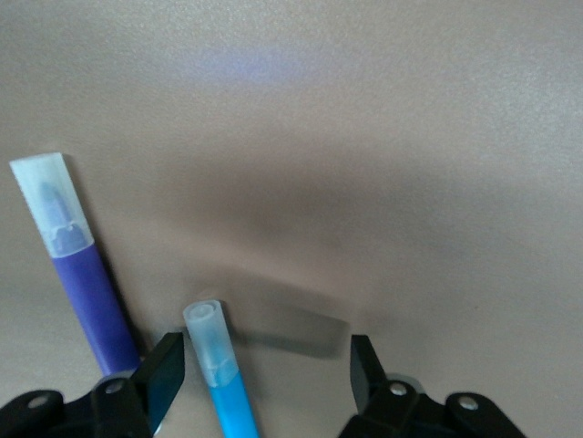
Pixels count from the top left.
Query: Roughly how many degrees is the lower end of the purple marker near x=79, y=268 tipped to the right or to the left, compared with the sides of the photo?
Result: right by 22°
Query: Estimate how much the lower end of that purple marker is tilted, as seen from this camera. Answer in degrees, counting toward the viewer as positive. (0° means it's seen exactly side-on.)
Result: -16
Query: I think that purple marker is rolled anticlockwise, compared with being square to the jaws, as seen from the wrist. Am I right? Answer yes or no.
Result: yes
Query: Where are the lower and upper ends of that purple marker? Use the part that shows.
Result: x=122, y=374 and x=33, y=156
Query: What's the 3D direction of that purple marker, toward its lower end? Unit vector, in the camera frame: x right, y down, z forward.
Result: x=0.19, y=0.94, z=0.29
